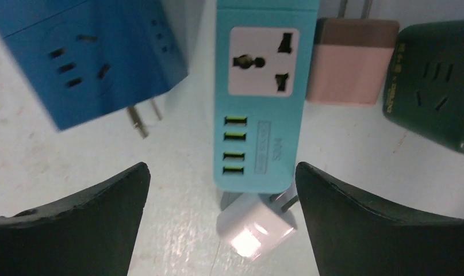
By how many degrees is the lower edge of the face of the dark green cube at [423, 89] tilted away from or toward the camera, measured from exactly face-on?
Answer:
Away from the camera by 2°
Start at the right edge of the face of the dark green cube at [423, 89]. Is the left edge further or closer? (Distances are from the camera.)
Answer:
Further
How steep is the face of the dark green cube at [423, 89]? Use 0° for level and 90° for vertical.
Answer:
84°
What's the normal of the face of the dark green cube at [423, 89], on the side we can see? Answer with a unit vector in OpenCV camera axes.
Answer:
x=-0.99, y=0.08, z=-0.07
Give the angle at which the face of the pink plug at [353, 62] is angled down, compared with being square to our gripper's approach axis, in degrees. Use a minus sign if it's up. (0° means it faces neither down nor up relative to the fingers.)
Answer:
-28
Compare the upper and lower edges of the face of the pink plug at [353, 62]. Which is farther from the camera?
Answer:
The lower edge
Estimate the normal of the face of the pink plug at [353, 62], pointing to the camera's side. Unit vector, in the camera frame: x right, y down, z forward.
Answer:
x=0.00, y=0.39, z=-0.92
